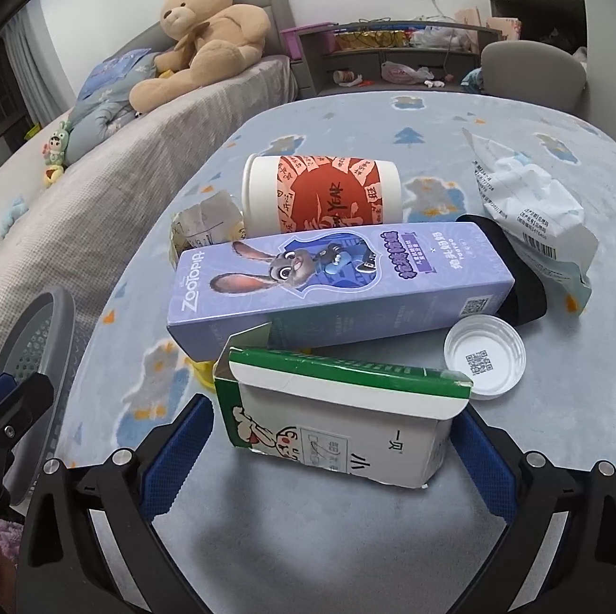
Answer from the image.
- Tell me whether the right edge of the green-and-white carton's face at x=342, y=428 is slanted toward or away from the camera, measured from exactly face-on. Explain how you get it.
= Normal (right, down, forward): (-0.33, 0.34, -0.88)
Result: toward
